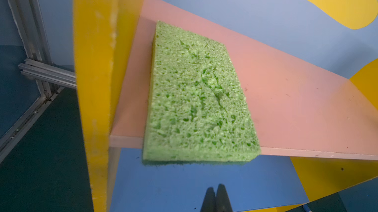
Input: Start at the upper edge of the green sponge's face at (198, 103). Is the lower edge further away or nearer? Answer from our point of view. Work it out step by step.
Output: Normal (right, down, forward): [0.34, -0.58, -0.74]
Result: nearer
